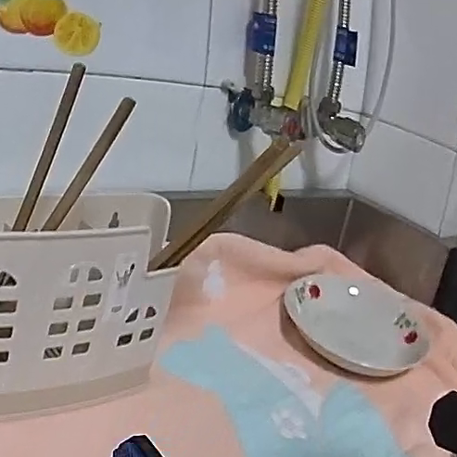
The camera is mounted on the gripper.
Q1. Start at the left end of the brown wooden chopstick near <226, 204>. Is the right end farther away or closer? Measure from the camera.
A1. closer

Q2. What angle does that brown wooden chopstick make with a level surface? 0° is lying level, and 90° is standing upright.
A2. 56 degrees

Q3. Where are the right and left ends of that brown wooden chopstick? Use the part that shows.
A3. <297, 133> and <152, 273>

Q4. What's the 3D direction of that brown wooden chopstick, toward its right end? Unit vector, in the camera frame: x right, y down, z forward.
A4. (0.74, -0.64, -0.21)

